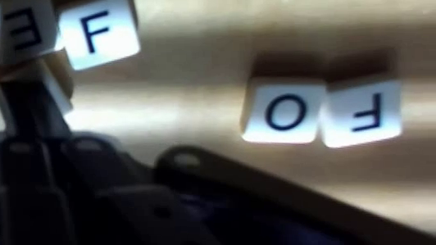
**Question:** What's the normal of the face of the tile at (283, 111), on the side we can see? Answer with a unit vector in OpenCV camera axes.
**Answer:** [0.32, 0.47, -0.82]

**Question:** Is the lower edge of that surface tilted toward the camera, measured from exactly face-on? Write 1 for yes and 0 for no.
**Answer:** 0

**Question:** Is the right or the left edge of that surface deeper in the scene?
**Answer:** The right edge

